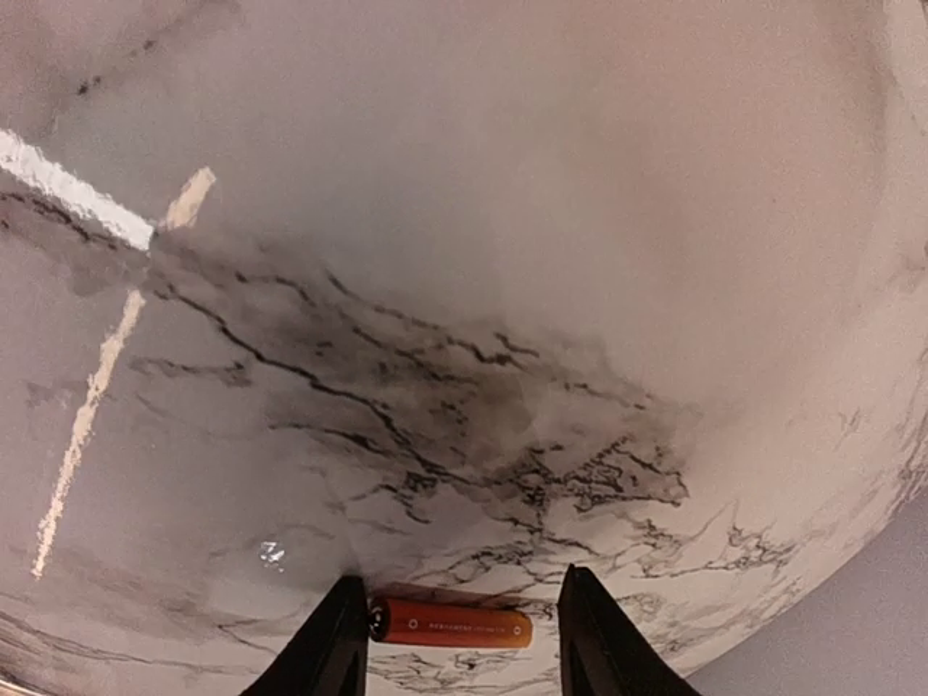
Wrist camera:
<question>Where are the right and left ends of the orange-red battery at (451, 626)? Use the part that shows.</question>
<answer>(531, 629) and (370, 619)</answer>
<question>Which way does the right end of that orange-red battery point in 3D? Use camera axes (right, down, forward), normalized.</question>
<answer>x=0.78, y=0.36, z=0.51</answer>
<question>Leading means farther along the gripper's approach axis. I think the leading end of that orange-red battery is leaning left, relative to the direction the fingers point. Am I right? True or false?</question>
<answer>False</answer>
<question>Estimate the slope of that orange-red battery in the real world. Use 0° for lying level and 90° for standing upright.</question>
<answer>0°</answer>
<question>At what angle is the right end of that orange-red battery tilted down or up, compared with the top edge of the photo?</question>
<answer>Down by 4°</answer>
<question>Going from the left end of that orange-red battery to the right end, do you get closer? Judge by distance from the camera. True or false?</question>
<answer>False</answer>
